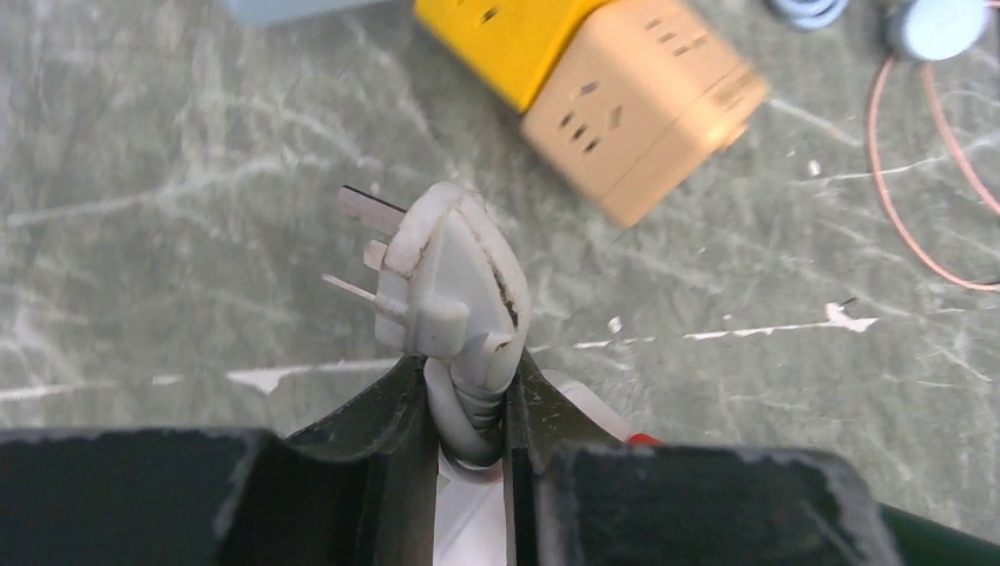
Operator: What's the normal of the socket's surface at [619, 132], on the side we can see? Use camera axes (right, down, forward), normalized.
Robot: [-0.52, 0.45, -0.72]
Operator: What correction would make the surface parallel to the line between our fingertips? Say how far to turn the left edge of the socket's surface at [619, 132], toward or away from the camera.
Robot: Turn it toward the camera by 31 degrees
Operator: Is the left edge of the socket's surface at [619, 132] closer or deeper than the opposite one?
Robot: Deeper
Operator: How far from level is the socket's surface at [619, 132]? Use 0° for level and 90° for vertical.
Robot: 54 degrees
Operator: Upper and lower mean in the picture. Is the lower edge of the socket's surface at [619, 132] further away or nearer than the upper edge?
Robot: Further away
